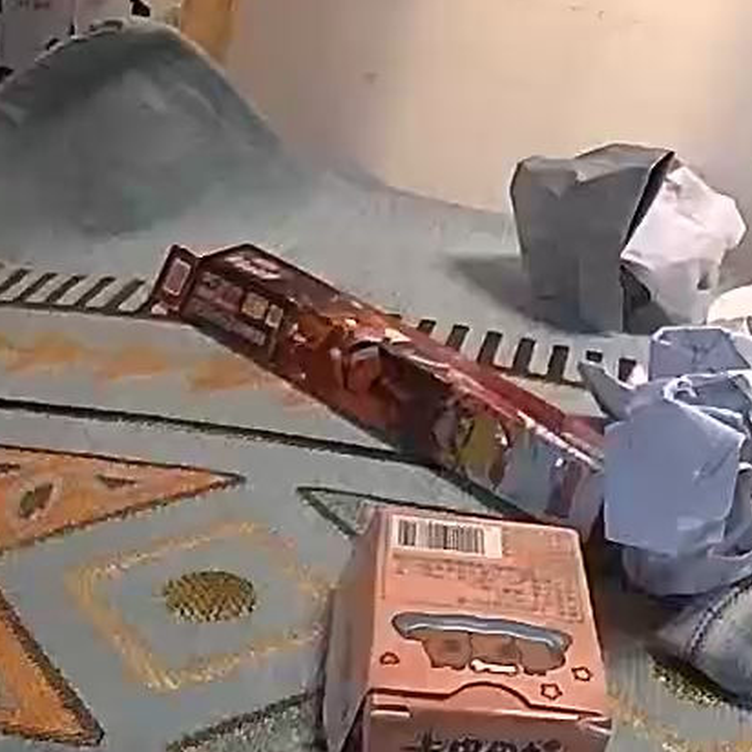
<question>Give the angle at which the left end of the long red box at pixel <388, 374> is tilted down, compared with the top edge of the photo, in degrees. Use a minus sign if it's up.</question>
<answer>-30</answer>
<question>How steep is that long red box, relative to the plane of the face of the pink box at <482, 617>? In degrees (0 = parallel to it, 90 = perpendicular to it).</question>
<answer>1 deg.</answer>
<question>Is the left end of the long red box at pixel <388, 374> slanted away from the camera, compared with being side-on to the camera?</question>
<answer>Yes.</answer>
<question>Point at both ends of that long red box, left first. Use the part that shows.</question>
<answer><169, 253> and <606, 501></answer>
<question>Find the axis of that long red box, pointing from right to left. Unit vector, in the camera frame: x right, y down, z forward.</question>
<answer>[-0.66, -0.39, 0.64]</answer>
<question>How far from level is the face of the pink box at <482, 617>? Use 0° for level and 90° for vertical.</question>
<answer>1 deg.</answer>
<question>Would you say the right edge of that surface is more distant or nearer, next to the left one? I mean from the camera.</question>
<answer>More distant.</answer>
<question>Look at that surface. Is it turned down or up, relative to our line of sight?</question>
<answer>Up.</answer>
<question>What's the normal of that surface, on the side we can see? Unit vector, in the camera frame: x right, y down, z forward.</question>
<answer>[0.15, -0.89, -0.43]</answer>
